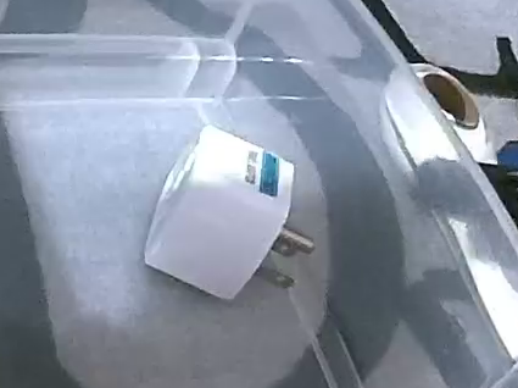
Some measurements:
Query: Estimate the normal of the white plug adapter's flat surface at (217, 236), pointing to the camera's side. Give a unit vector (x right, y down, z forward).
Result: (-0.06, 0.58, -0.82)
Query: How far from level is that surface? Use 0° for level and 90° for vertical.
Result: 81 degrees
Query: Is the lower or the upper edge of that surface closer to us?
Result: upper
